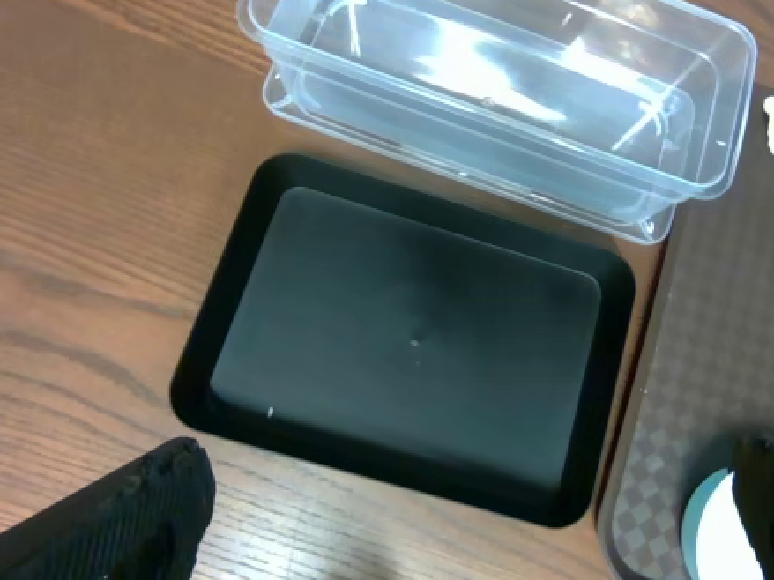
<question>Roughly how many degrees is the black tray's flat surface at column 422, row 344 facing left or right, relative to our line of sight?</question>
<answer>3° right</answer>
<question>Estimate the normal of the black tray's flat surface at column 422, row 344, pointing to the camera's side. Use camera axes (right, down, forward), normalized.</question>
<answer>(0.00, -0.19, -0.98)</answer>
